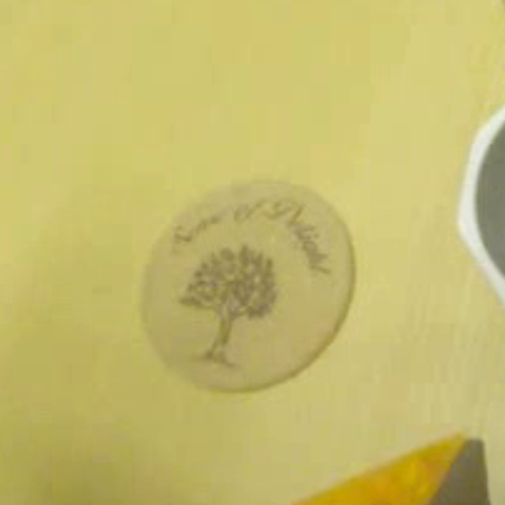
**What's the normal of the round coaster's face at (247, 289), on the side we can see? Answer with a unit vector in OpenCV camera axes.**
[-0.47, -0.40, -0.79]

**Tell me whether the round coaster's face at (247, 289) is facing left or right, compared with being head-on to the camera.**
Left.

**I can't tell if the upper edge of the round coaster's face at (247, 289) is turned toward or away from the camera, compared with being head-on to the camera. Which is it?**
Away from the camera.

